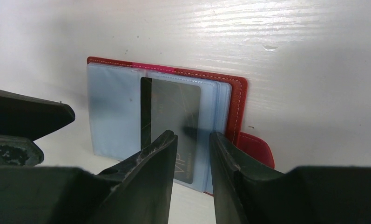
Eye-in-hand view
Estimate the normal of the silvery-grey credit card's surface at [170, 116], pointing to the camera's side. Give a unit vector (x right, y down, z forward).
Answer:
(-0.47, 0.24, -0.85)
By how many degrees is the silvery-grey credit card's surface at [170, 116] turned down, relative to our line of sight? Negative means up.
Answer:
18
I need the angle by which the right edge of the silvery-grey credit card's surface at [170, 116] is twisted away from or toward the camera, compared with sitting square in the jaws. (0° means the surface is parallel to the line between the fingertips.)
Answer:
Toward the camera by 25°
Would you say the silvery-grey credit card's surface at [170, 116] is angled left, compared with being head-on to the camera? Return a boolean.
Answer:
True
